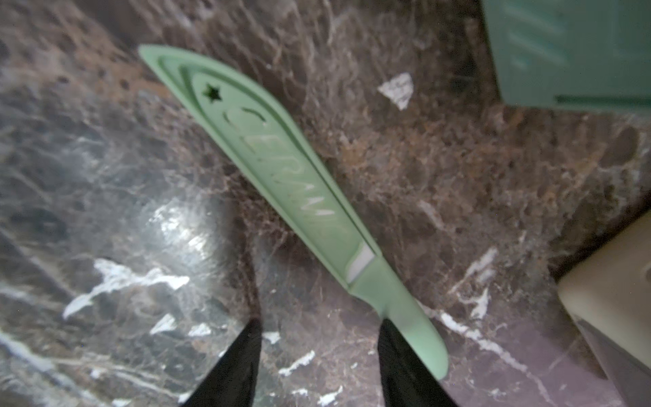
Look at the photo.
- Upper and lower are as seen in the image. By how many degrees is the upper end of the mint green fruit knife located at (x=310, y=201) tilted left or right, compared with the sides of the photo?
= 39° left.
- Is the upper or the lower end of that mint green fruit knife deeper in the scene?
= The lower end.
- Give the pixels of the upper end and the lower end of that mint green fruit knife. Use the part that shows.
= (x=164, y=24) and (x=449, y=370)
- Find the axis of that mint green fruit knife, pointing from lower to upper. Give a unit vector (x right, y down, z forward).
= (-0.57, -0.68, -0.45)
